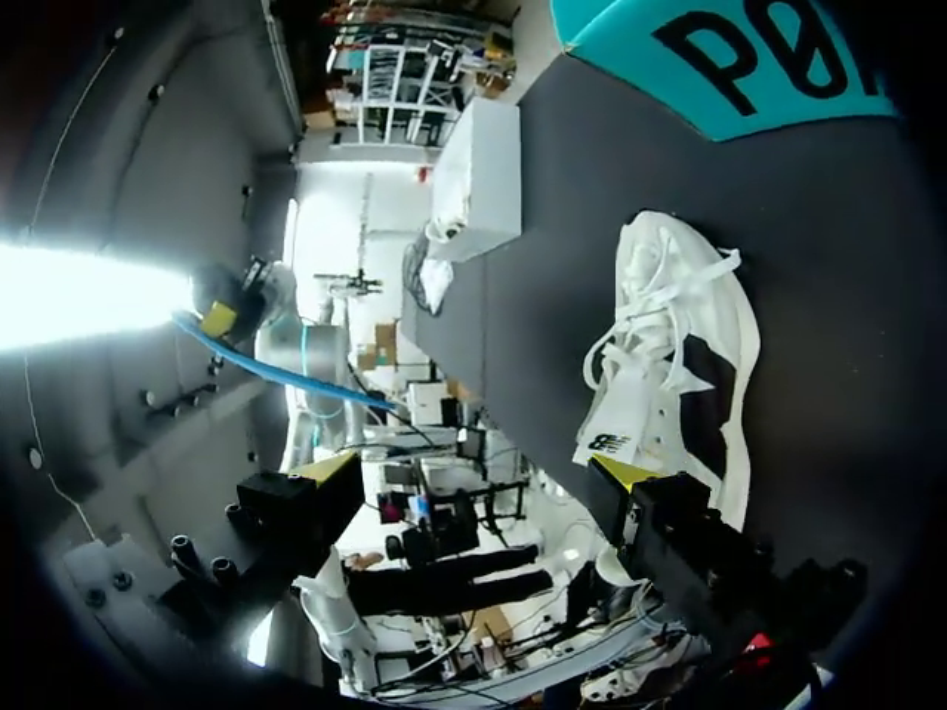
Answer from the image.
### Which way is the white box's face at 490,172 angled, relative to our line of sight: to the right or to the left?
Right

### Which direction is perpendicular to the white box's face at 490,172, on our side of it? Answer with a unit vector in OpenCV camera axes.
x=0.34, y=0.16, z=-0.93

